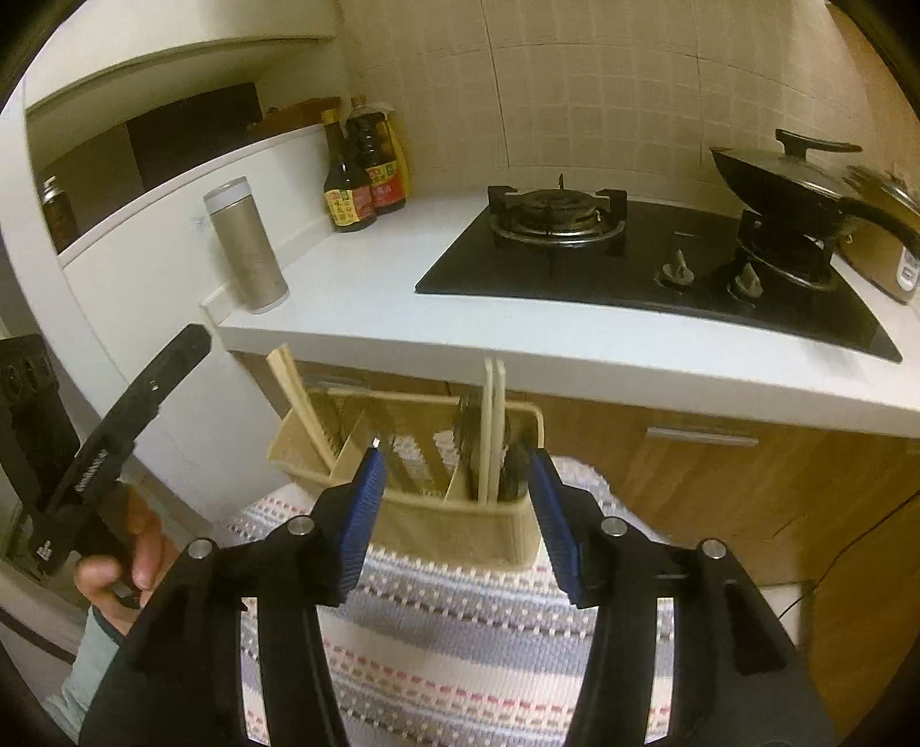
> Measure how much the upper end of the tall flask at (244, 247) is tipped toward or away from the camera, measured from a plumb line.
1 degree toward
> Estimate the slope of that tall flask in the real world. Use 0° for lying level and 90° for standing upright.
88 degrees
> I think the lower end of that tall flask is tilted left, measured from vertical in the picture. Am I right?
no
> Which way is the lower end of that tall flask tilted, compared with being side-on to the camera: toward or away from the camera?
away
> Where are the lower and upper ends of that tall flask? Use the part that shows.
(270, 309) and (222, 185)
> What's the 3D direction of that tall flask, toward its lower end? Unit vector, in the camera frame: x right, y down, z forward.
x=0.12, y=0.73, z=0.67
